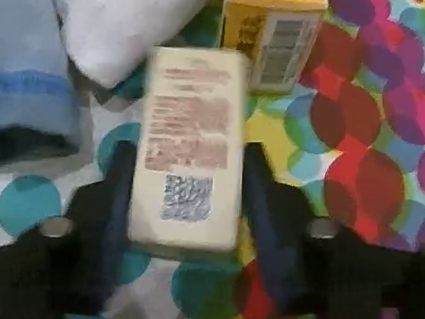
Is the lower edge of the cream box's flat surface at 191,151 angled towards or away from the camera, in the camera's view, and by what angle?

18° towards

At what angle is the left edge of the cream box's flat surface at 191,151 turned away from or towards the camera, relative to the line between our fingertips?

3° away

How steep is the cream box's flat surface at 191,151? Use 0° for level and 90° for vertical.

3°

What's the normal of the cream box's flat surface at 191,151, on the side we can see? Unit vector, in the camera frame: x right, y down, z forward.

[0.01, -0.29, -0.96]

